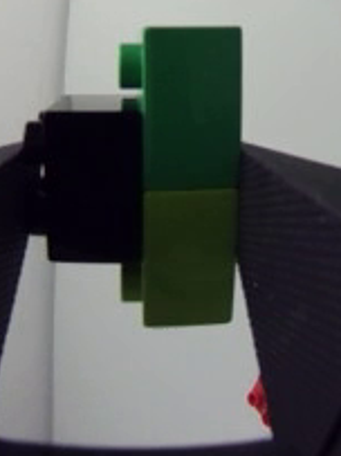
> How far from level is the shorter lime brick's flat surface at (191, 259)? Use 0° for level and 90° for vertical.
71°
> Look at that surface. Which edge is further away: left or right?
Right
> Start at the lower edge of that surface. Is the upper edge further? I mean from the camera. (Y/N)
N
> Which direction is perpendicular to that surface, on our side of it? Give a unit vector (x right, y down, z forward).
x=0.11, y=0.37, z=-0.92
